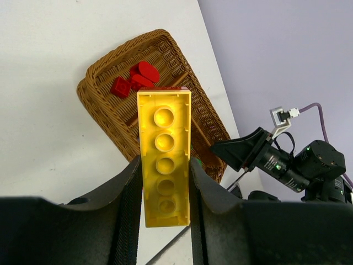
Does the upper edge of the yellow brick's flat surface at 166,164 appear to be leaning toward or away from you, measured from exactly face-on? toward
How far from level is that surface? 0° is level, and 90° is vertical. 52°
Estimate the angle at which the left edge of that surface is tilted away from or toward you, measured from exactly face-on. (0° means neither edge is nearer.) 2° toward
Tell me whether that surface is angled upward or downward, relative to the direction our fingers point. up
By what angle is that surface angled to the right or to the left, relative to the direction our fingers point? 5° right
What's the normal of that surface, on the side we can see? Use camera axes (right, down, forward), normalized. x=0.07, y=0.30, z=-0.95
